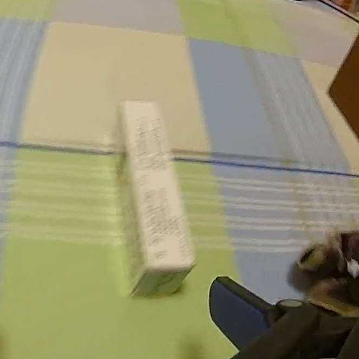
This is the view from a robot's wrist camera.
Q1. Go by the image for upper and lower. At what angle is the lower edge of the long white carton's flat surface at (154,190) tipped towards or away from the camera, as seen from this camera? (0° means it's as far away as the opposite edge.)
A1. towards by 36°

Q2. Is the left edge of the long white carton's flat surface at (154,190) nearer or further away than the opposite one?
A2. nearer

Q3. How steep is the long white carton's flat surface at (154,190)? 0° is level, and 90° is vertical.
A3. 6°

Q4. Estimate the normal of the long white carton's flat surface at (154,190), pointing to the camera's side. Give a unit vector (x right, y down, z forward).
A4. x=0.18, y=-0.61, z=-0.78

